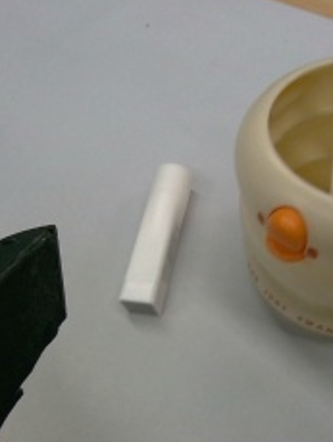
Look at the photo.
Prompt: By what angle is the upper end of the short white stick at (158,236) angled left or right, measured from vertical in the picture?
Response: right by 15 degrees

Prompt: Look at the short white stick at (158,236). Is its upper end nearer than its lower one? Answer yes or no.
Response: no

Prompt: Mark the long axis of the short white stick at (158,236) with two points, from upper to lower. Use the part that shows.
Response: (178,163) and (138,311)

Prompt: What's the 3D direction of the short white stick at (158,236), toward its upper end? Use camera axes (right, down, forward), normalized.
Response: (0.22, -0.85, 0.47)

